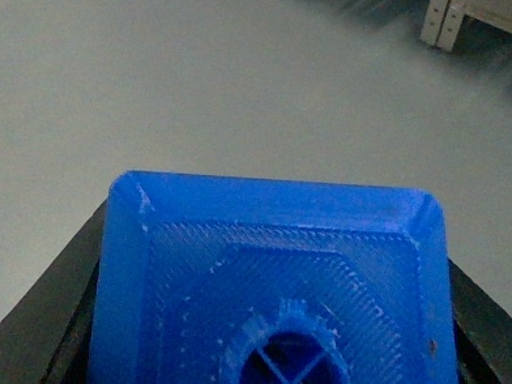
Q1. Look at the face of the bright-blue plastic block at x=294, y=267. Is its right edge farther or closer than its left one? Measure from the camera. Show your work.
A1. Normal (right, down, forward): x=0.09, y=-0.05, z=-0.99
Result: Farther.

